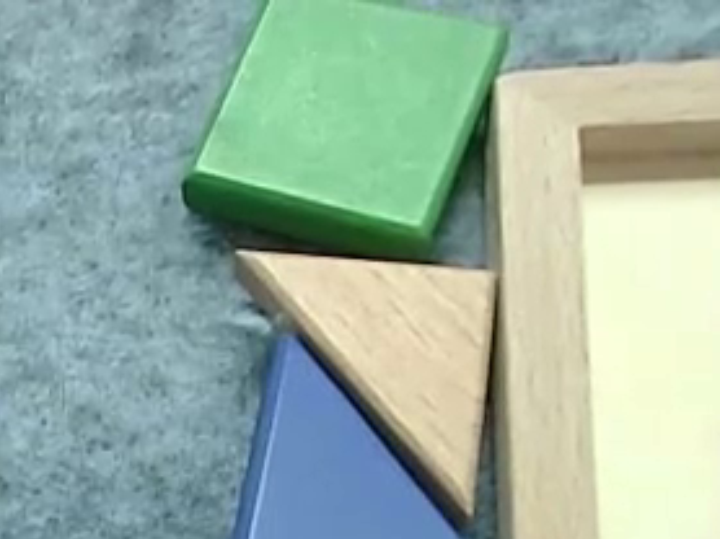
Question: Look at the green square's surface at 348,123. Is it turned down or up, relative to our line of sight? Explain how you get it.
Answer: Normal (right, down, forward): x=0.06, y=-0.51, z=-0.86
Result: up

